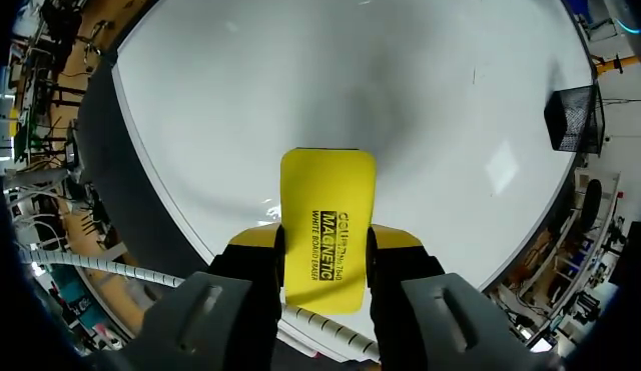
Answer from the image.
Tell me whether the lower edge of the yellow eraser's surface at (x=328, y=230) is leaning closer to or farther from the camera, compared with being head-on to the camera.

farther

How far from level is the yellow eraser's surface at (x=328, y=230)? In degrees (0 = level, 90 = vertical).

2 degrees

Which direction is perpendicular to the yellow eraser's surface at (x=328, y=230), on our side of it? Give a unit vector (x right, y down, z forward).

(-0.02, 0.20, -0.98)

